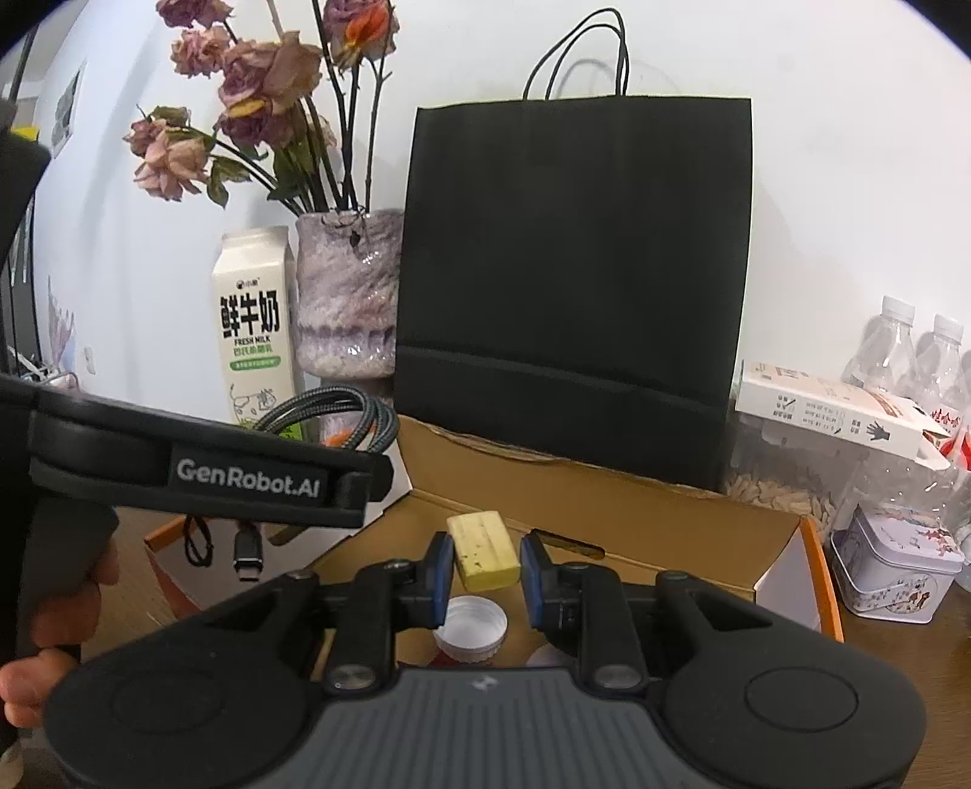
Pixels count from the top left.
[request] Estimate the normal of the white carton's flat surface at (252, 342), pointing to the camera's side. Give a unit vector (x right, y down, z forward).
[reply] x=0.23, y=0.29, z=-0.93
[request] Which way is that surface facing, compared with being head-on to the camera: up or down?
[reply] Down.
